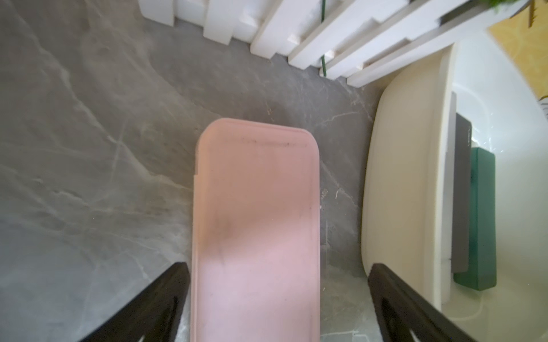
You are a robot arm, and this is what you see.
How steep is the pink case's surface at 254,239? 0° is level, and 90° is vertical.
0°

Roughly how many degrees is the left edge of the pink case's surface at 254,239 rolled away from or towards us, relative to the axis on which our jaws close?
28° towards

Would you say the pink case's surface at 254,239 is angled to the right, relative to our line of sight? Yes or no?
yes

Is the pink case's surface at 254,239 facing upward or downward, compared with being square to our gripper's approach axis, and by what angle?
28° up

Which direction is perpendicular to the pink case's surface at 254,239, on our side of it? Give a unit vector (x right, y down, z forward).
[0.46, -0.01, -0.89]

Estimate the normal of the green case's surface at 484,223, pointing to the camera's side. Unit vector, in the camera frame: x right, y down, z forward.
[0.43, -0.03, -0.90]

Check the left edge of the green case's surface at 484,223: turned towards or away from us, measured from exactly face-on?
towards

